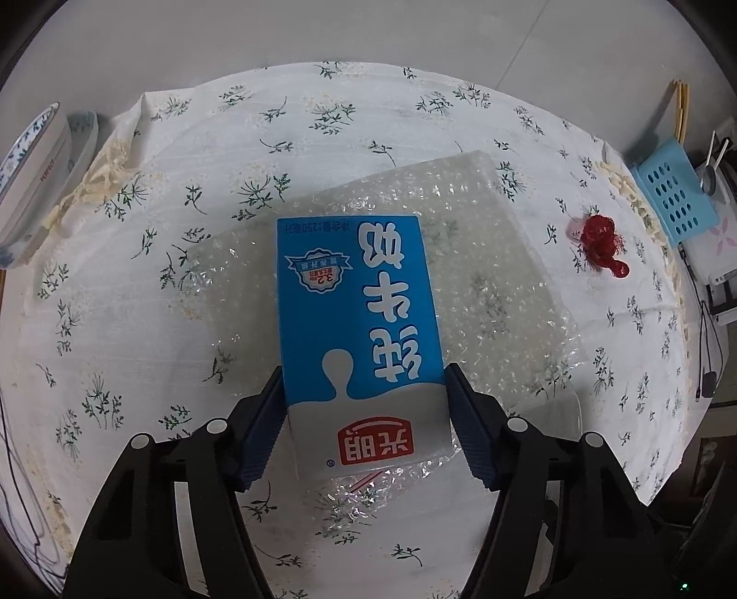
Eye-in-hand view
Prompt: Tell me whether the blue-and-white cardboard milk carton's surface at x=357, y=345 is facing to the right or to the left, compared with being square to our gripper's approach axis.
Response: right

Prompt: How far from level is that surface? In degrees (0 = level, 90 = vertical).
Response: 2°

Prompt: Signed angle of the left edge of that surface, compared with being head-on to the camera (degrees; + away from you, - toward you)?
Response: -8

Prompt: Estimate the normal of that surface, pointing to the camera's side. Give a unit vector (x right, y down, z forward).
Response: (0.18, -0.25, -0.95)

